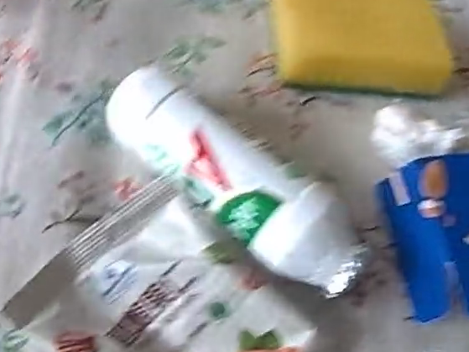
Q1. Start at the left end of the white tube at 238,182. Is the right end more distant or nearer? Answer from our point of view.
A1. nearer

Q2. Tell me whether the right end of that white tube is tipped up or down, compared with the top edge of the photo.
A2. down

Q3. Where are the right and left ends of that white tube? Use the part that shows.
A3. 360,277 and 115,90

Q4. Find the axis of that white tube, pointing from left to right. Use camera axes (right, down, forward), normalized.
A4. x=0.78, y=0.59, z=-0.20

